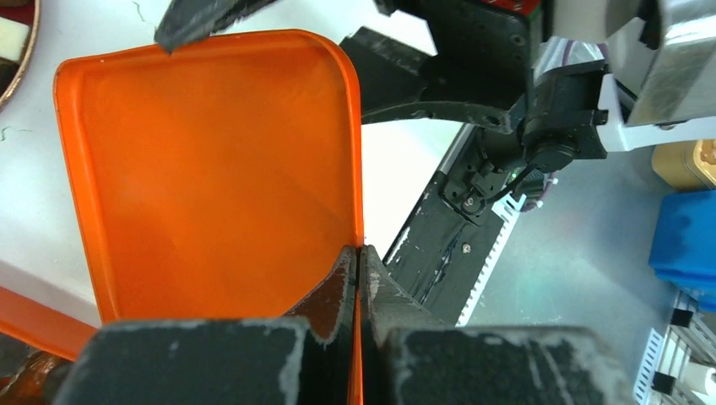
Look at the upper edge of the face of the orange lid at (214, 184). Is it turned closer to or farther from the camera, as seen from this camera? closer
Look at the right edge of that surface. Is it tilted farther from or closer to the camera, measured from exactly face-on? closer
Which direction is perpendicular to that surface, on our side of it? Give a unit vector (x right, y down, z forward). x=-0.33, y=0.19, z=-0.93
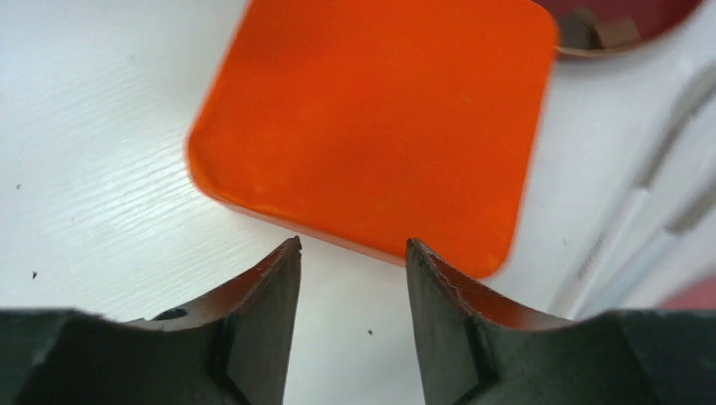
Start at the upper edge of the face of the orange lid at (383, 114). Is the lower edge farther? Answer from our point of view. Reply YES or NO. NO
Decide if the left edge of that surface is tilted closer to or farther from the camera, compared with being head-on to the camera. closer
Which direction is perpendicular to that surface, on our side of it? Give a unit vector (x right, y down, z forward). x=0.15, y=-0.16, z=-0.98
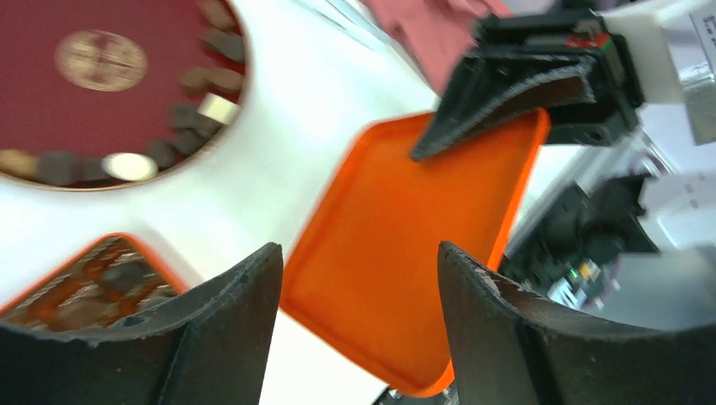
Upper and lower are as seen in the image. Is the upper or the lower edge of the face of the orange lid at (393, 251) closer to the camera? lower
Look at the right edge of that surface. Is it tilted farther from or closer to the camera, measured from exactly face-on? closer
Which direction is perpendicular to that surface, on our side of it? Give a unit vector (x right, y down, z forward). x=-0.63, y=-0.51, z=-0.59
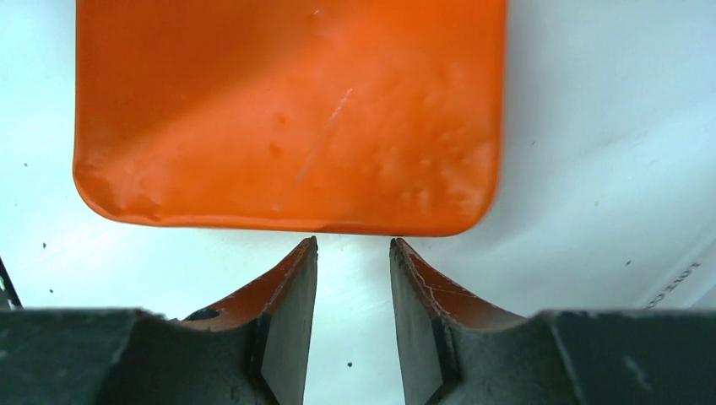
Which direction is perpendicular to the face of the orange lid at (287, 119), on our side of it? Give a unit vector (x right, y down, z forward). x=-0.07, y=-0.01, z=-1.00
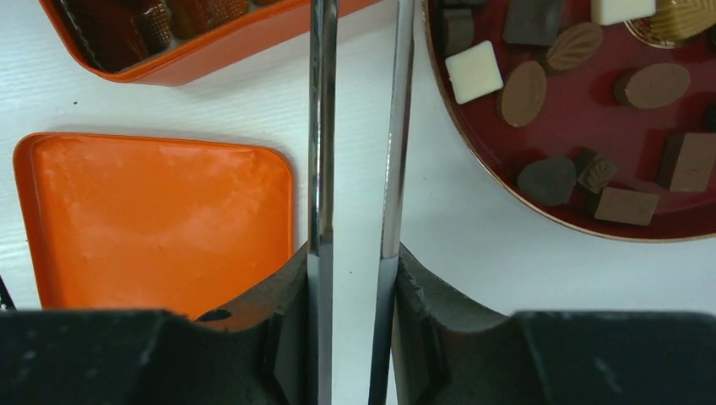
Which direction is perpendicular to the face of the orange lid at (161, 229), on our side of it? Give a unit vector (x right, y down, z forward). x=-0.03, y=0.27, z=-0.96
